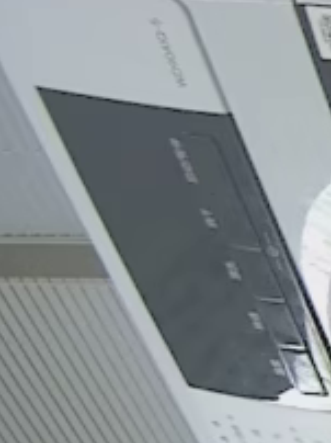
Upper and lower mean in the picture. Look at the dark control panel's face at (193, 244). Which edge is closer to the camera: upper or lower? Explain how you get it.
Normal (right, down, forward): x=-0.57, y=0.54, z=-0.62
Result: Upper
